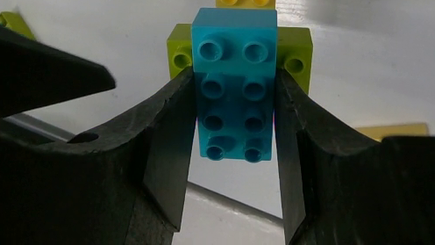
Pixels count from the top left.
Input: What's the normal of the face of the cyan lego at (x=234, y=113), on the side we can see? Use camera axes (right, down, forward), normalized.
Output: (-0.08, 0.63, -0.78)
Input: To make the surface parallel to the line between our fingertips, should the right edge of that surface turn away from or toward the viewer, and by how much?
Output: 0°
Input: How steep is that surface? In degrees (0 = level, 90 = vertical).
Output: 23°
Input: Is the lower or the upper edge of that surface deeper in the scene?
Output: the lower edge
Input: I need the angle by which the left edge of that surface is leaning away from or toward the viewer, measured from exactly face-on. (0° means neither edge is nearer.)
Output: 3° away from the viewer
